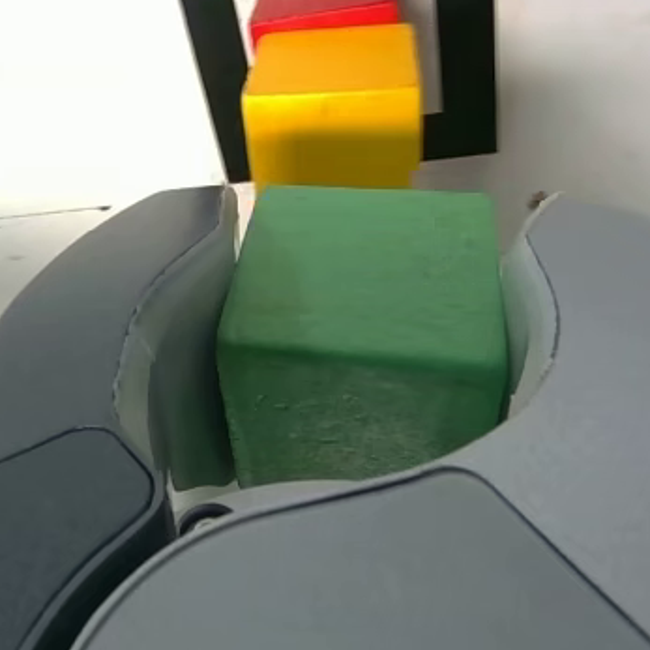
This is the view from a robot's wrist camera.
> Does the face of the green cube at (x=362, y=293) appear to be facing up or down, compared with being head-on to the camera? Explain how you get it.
Normal (right, down, forward): (-0.05, -0.67, -0.75)
Result: Up.
